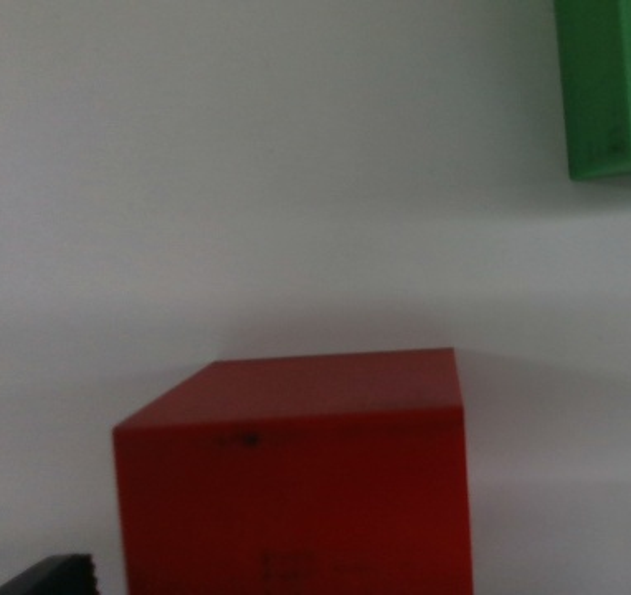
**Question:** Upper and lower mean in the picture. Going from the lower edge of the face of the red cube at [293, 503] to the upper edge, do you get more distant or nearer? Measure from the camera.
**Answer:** Nearer

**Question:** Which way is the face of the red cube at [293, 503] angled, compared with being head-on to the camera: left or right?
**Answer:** Left

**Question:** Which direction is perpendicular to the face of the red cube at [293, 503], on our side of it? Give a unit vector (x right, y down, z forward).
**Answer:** (-0.21, 0.13, -0.97)

